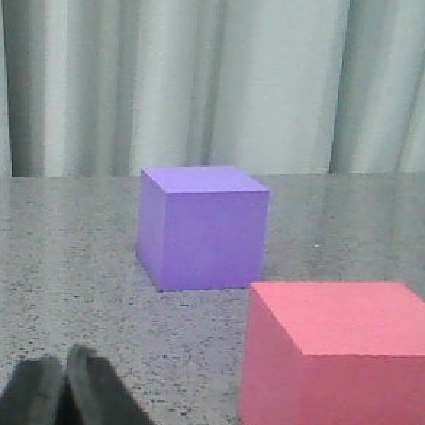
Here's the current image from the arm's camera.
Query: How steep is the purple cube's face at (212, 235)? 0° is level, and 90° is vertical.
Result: 90 degrees
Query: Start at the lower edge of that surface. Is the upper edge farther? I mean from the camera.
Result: no
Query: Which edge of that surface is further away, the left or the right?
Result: the right edge
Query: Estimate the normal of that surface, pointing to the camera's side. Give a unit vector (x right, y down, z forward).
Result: (0.31, 0.30, -0.90)
